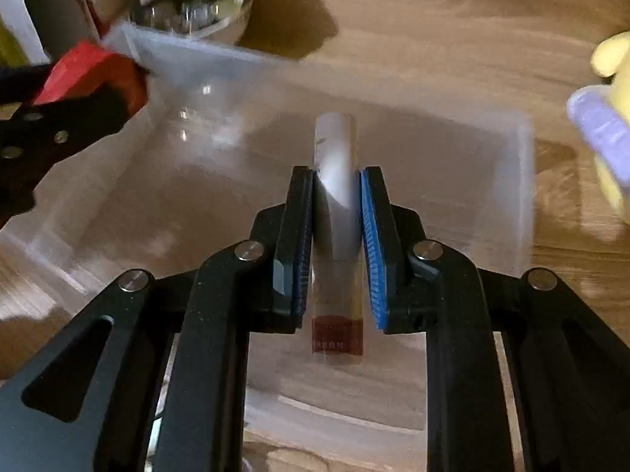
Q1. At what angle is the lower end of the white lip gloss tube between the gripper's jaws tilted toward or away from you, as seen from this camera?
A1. Toward by 12°.

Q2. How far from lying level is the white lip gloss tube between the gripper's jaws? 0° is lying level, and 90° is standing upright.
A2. 11°.

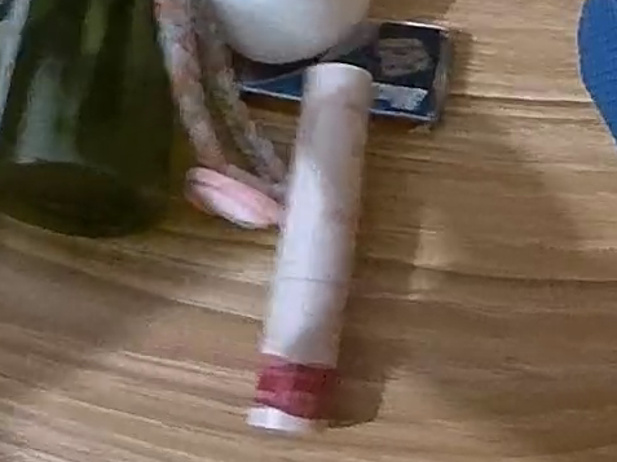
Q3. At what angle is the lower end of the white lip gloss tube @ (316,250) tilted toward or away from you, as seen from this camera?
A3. Toward by 12°.

